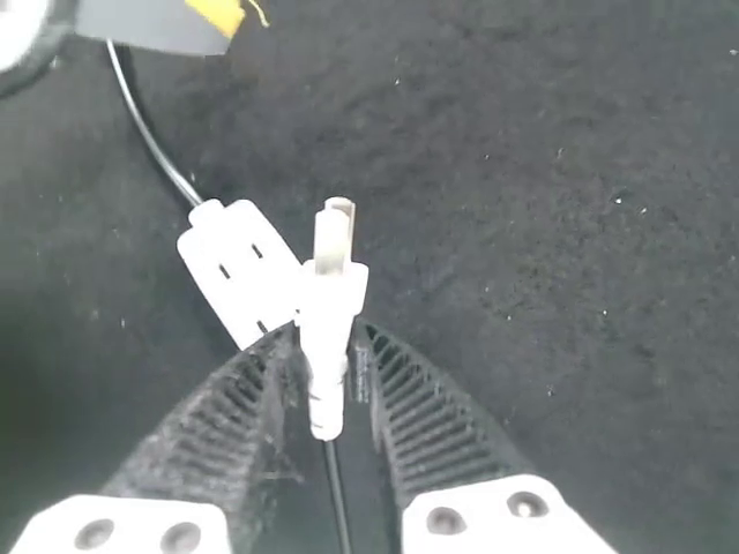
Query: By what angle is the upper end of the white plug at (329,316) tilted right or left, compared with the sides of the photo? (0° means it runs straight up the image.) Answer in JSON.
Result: {"direction": "right", "degrees": 3}
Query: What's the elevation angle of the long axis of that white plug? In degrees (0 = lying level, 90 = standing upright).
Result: 36 degrees
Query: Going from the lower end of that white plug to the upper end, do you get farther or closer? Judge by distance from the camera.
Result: Closer
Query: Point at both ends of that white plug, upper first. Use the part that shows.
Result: (336,198) and (321,440)
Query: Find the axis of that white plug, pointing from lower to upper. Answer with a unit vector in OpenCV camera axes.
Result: (0.08, -0.89, -0.45)
